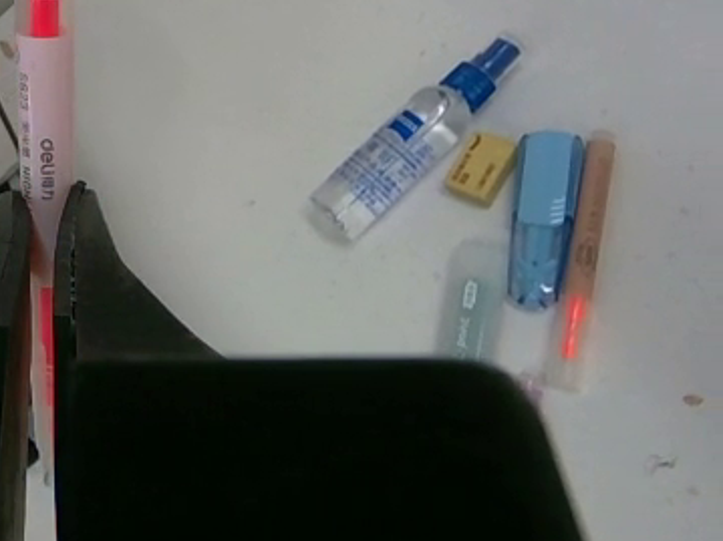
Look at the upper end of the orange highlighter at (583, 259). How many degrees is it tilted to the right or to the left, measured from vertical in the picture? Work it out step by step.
Ends: upper (604, 131); lower (560, 388)
Result: 10° right

